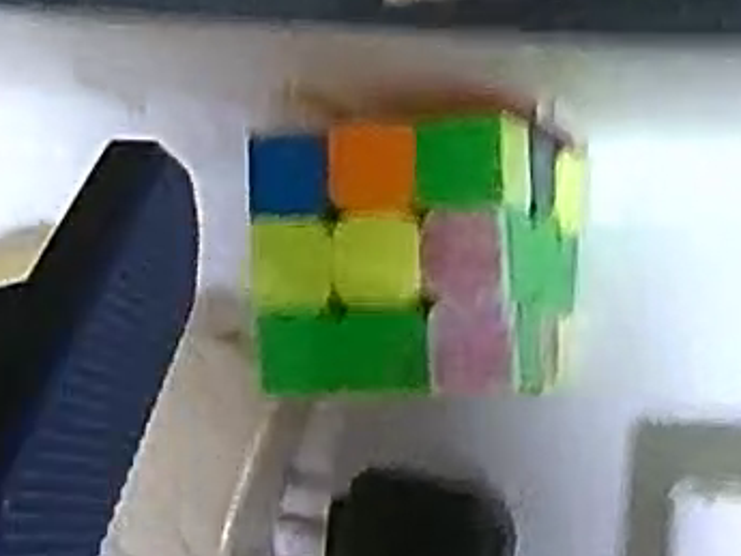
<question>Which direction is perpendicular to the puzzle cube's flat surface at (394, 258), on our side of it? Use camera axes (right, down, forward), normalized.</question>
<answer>[-0.37, 0.00, -0.93]</answer>
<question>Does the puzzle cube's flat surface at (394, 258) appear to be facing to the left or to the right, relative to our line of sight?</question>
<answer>To the left</answer>
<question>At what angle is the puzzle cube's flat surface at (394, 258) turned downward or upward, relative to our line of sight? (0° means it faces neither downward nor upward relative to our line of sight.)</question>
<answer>1 degree upward</answer>
